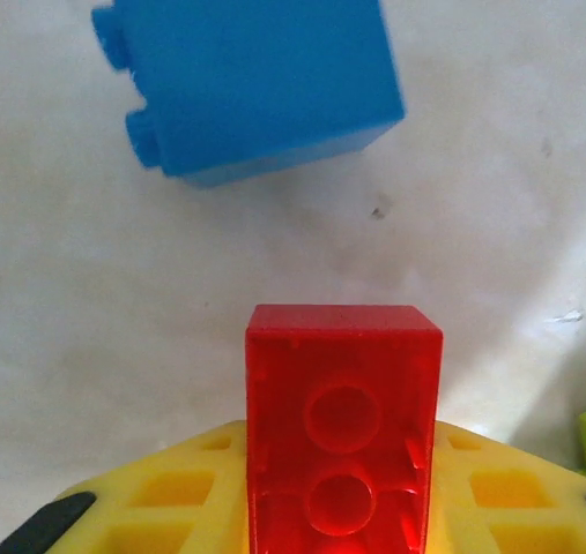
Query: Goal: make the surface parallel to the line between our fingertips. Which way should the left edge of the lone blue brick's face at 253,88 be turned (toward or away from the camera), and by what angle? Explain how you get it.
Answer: Normal (right, down, forward): (0.05, 0.14, -0.99)
Line between the fingertips: (1.00, 0.01, -0.10)
Result: Turn it 9° away from the camera
